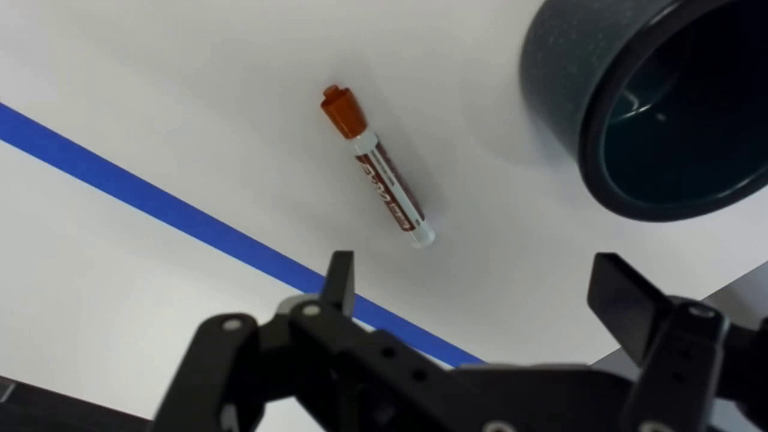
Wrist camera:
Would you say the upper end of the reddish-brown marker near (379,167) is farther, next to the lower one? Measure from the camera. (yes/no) no
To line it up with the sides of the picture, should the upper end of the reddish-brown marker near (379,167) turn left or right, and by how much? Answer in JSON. {"turn": "right", "degrees": 32}
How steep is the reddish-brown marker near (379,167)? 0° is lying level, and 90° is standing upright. 1°
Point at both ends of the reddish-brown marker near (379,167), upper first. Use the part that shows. (329,86) and (427,245)
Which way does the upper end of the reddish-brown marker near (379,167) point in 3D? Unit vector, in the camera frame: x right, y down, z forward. [-0.46, -0.70, -0.54]
